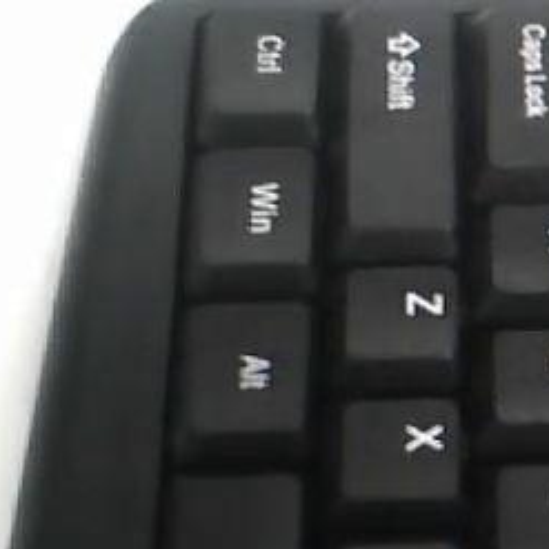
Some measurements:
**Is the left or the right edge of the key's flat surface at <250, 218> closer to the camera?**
the right edge

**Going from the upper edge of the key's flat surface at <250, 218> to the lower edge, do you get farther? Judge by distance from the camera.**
no

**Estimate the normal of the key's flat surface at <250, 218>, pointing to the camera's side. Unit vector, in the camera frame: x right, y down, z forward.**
(-0.26, -0.49, -0.83)

